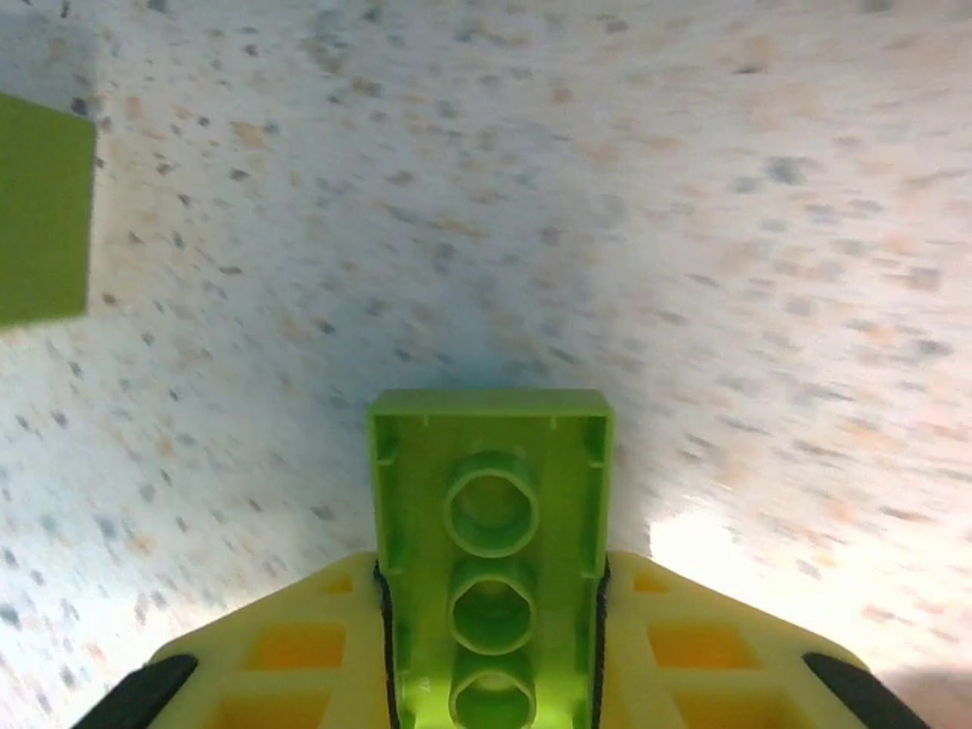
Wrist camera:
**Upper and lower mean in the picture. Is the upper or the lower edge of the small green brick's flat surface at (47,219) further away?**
the lower edge

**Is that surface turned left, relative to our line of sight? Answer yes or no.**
no

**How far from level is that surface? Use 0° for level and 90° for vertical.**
89 deg

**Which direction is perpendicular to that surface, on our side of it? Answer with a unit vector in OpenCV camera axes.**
x=0.98, y=0.19, z=0.00

